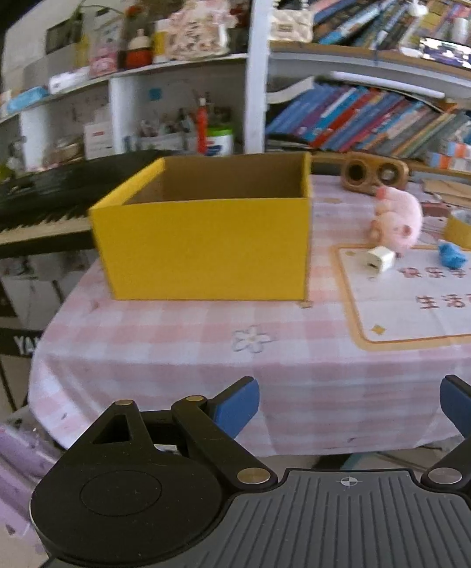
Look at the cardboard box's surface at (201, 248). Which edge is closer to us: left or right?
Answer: the right edge
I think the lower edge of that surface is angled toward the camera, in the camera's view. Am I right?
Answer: no
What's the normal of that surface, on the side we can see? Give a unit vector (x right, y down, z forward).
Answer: x=-0.15, y=0.58, z=-0.80
